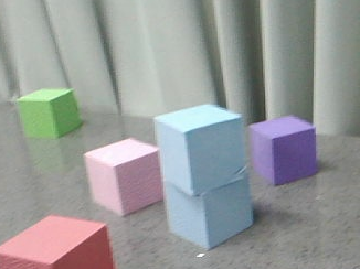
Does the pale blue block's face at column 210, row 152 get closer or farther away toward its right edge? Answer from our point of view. farther away
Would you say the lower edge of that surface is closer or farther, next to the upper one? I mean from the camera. farther
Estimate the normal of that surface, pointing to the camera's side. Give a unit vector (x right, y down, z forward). [0.48, 0.23, -0.84]
